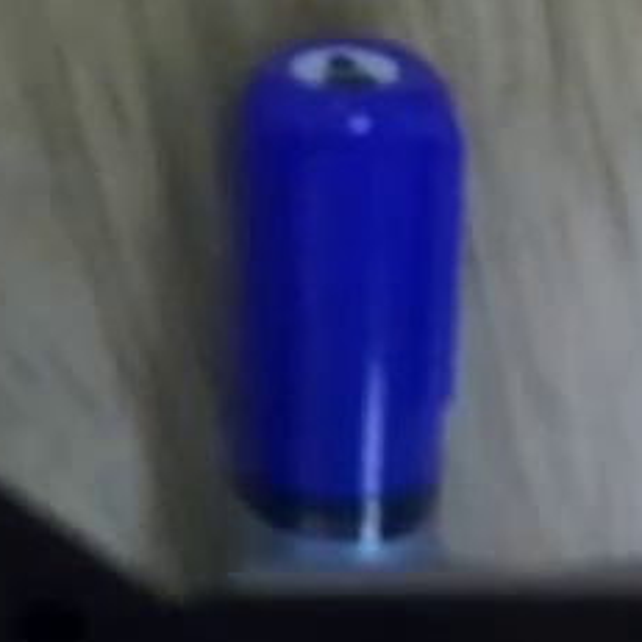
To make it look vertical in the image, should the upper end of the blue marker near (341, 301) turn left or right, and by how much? turn it 2 degrees left
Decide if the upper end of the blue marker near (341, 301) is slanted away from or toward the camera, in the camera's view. toward the camera
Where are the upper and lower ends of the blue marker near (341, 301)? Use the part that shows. (351, 38) and (332, 577)
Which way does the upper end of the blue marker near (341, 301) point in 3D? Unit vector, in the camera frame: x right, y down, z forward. [0.05, -0.90, -0.43]
